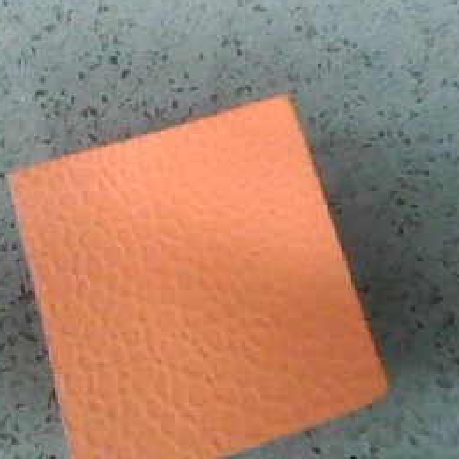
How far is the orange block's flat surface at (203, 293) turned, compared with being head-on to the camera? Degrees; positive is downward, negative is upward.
-4
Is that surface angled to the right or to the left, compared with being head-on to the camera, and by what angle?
right by 5°
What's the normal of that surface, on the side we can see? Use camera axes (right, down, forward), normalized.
x=0.12, y=-0.14, z=-0.98
